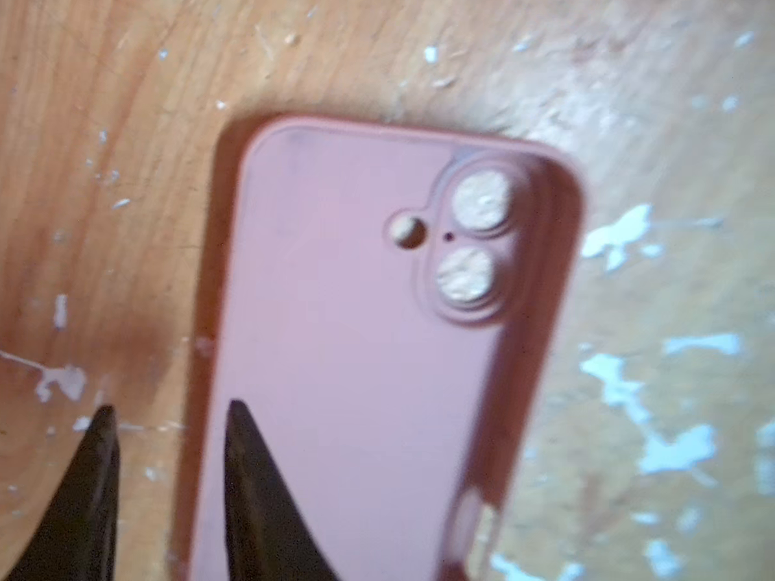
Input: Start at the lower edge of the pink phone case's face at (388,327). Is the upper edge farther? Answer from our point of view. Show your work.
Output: Normal (right, down, forward): [0.29, 0.38, -0.88]
Result: No.
